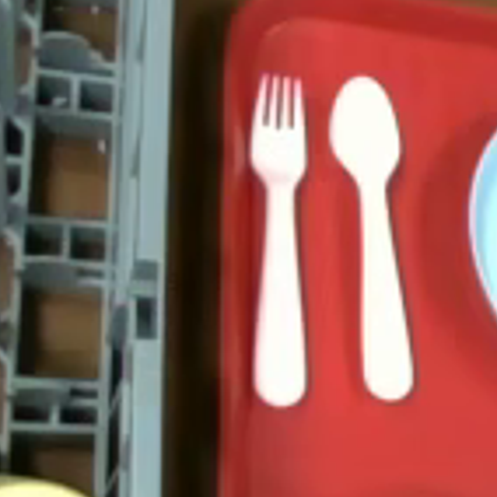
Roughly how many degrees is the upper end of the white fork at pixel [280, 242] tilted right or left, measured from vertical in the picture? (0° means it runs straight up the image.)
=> left by 1 deg
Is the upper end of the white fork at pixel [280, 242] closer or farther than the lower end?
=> farther
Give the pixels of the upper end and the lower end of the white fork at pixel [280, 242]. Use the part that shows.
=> [278, 75] and [282, 404]
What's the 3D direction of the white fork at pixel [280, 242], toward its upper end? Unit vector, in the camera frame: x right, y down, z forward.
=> (0.01, -0.90, 0.43)
